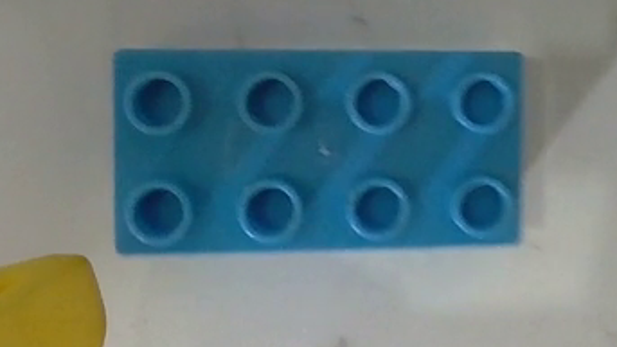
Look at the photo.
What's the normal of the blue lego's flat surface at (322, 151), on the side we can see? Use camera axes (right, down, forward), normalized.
x=0.00, y=0.16, z=-0.99
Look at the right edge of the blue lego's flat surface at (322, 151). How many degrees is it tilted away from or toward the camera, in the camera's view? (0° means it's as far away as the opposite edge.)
1 degree away
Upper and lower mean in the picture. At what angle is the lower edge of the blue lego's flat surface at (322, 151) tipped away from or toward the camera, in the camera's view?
8 degrees away
